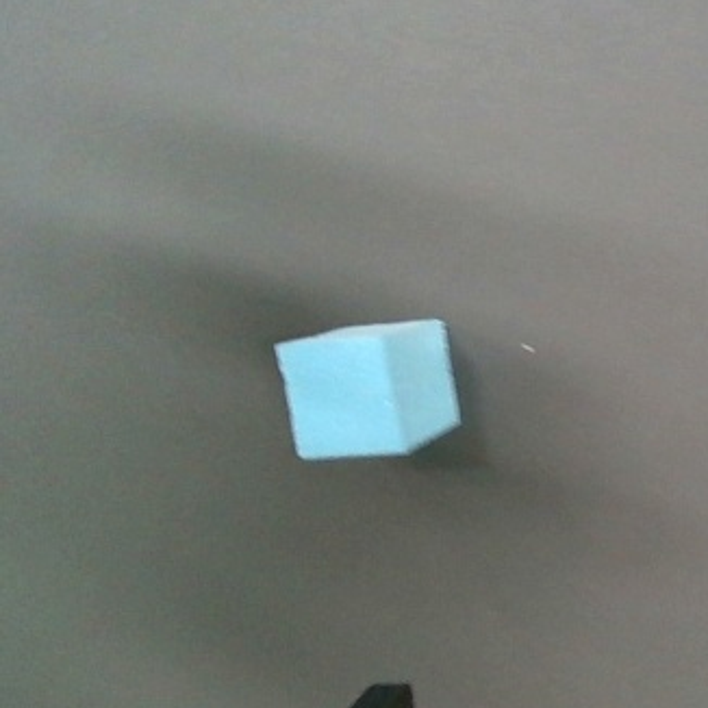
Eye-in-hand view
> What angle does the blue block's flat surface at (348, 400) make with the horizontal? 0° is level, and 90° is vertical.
0°.
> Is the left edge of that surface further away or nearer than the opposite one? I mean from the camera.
Further away.
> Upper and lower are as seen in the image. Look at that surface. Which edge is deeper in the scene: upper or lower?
Lower.
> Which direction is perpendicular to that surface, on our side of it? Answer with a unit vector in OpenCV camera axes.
x=-0.50, y=0.16, z=-0.85
